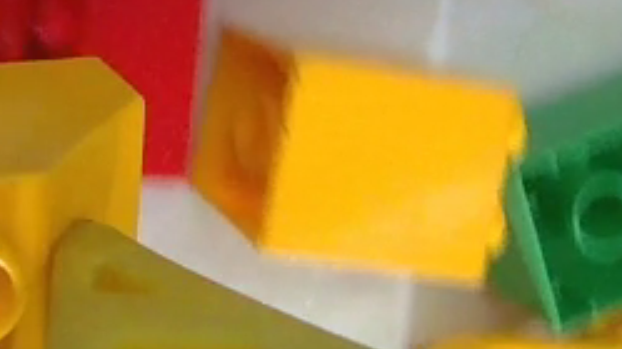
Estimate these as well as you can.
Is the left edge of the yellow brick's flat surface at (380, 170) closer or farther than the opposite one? Closer.
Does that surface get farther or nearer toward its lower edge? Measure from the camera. Farther.
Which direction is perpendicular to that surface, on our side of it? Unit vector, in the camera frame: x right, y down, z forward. x=0.42, y=0.29, z=-0.86
